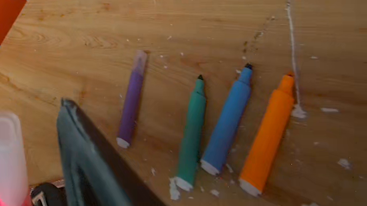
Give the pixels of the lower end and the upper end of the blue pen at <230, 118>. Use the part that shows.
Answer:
<209, 173> and <249, 64>
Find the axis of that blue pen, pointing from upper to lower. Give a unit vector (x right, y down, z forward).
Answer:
(-0.43, 0.86, -0.28)
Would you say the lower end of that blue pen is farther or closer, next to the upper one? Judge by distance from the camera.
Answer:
Closer.
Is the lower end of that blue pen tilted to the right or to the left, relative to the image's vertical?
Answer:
To the left.
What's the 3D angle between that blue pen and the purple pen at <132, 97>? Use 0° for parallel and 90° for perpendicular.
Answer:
16°.
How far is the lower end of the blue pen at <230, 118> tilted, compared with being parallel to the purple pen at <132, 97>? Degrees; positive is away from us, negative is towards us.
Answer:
7
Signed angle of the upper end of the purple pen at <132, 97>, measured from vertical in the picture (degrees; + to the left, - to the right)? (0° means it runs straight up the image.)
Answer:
-11
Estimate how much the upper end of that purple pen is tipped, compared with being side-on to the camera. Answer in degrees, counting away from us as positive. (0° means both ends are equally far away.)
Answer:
23
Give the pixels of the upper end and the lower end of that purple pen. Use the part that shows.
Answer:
<141, 50> and <123, 148>
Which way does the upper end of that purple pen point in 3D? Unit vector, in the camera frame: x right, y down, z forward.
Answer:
(0.19, -0.89, 0.41)
